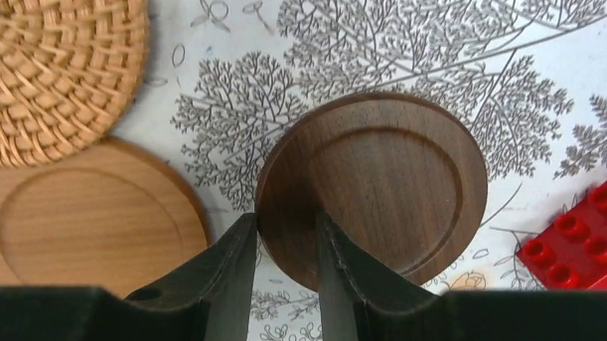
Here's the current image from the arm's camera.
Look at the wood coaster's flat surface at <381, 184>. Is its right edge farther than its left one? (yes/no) Yes
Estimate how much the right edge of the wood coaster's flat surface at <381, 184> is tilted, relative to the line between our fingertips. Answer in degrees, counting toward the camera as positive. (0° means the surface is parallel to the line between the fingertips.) -3
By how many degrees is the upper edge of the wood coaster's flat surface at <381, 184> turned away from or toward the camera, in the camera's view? 28° toward
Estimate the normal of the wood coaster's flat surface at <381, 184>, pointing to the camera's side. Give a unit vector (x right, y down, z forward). [0.09, 0.42, -0.90]
